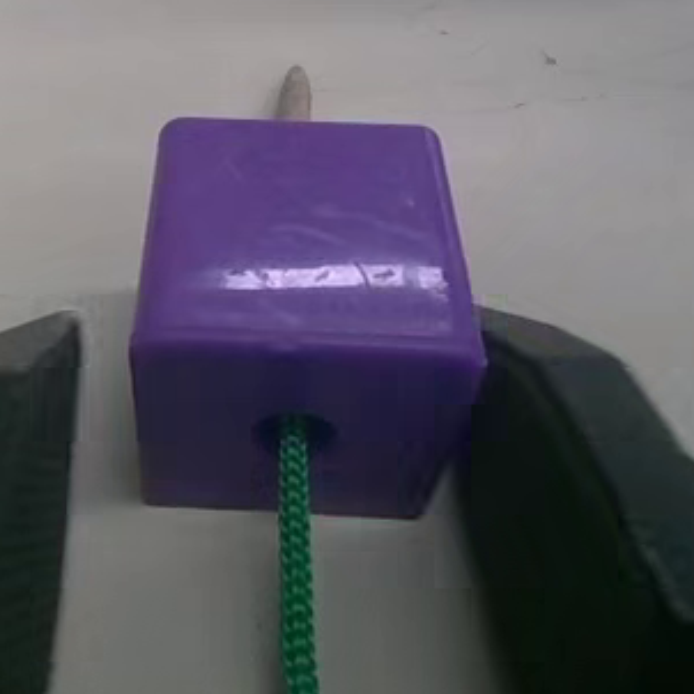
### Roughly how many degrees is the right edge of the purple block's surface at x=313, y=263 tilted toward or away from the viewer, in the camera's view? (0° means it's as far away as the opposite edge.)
away by 7°

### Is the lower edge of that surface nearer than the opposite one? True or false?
true

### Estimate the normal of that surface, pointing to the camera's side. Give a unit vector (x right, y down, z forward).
[0.12, -0.62, -0.78]

